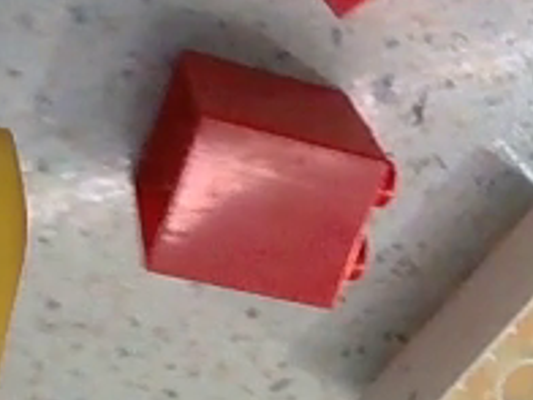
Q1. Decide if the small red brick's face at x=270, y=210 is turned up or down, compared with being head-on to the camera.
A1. Down.

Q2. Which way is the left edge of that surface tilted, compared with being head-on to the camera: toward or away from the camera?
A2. Toward the camera.

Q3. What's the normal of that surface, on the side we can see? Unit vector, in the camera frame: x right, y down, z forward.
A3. (0.20, 0.48, -0.85)

